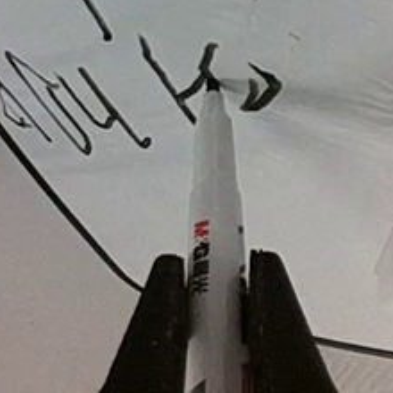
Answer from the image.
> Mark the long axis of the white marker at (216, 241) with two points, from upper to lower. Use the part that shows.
(215, 90) and (217, 392)
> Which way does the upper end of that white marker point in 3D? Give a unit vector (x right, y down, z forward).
x=0.02, y=-0.61, z=0.80
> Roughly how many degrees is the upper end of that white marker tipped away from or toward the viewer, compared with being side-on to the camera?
53 degrees away from the viewer
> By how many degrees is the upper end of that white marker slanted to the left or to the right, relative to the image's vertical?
0 degrees
